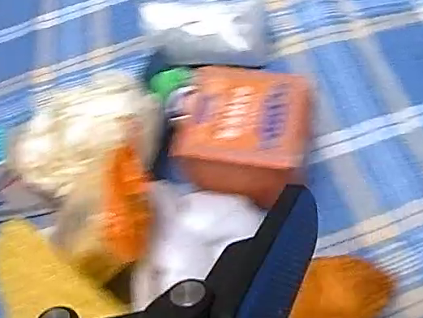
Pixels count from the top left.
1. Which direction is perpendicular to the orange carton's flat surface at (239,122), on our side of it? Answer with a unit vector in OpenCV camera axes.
x=-0.19, y=-0.47, z=-0.86
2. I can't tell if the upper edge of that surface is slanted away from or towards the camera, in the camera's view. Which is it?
away
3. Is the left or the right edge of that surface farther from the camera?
left
